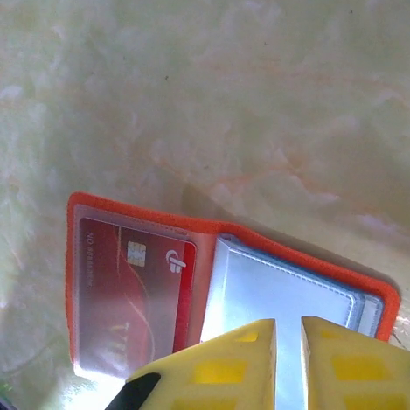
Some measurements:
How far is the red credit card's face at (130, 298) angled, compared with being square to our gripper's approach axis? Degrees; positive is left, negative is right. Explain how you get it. Normal (right, down, forward): [-0.40, 0.27, -0.88]
Fingers: [0.20, -0.43, 0.88]
Result: 11
